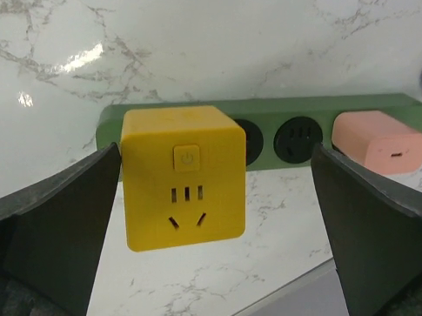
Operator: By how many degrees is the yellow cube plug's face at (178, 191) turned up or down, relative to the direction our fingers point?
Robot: 39 degrees up
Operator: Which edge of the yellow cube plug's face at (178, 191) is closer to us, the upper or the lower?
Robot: the upper edge
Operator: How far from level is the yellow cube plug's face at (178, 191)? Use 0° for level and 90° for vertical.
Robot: 10 degrees
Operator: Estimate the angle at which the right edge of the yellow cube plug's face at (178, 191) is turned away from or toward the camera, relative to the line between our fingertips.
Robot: 12 degrees away from the camera
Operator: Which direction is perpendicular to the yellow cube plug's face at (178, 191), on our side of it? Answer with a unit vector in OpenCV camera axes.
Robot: [0.20, 0.32, -0.93]
